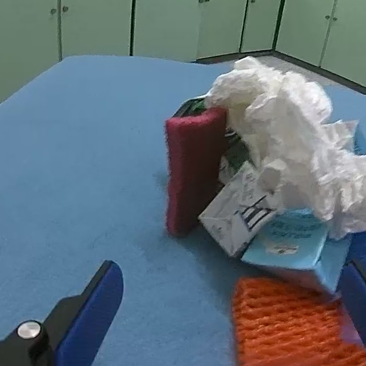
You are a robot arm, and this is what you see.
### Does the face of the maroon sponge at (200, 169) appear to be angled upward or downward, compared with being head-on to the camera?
downward

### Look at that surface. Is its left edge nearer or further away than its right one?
nearer

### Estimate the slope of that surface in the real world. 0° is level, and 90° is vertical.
85 degrees

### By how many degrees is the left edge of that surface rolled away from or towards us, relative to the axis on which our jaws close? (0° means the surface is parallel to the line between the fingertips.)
towards us by 43 degrees

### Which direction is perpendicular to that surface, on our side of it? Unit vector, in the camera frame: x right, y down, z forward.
[0.59, 0.45, -0.67]

